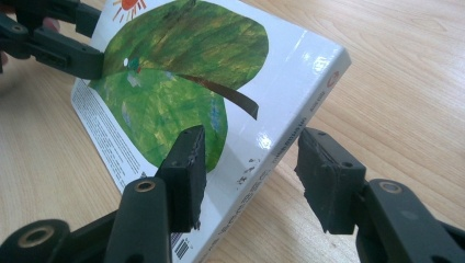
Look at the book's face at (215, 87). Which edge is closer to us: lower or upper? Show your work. Normal (right, down, forward): [-0.47, -0.17, -0.86]
Result: The lower edge.
